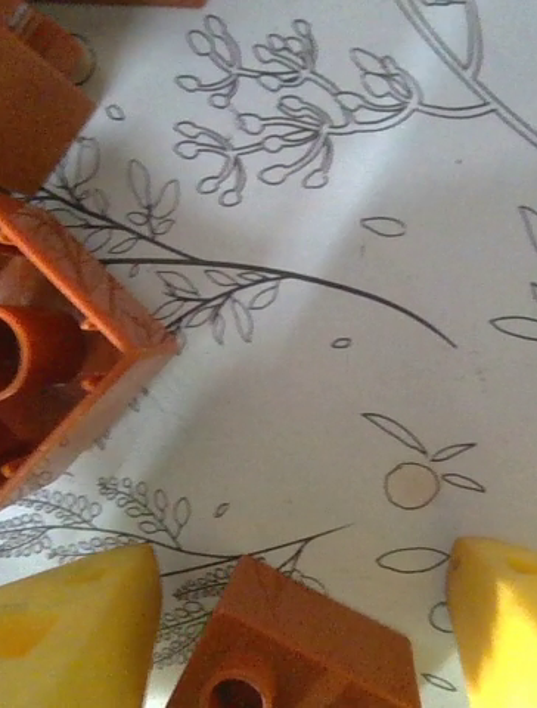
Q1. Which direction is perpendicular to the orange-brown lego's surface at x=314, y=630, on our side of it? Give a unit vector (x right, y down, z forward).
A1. (0.44, -0.90, -0.04)

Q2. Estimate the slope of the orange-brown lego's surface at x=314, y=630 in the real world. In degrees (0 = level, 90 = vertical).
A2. 86°.

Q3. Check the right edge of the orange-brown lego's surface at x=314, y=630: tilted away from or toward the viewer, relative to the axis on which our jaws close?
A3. Away from the viewer.

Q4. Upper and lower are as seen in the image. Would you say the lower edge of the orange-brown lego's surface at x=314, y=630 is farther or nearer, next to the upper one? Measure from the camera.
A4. Nearer.

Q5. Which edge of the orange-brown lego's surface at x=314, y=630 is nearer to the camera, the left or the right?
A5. The left edge.

